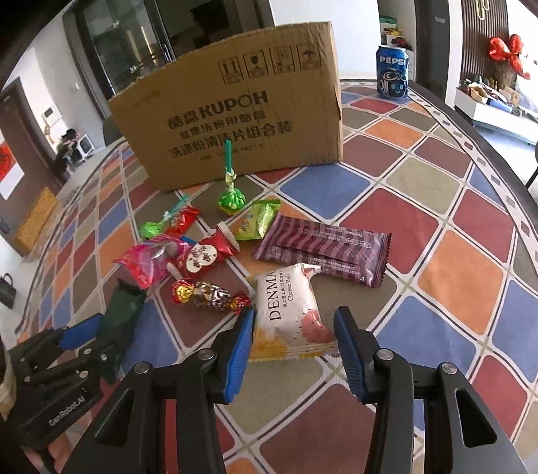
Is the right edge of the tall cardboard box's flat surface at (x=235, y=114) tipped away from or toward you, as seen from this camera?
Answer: Toward.
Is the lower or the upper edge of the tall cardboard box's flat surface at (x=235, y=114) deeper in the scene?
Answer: Lower.
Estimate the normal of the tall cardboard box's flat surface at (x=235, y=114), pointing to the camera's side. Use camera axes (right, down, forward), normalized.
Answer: (-0.08, 0.83, -0.56)
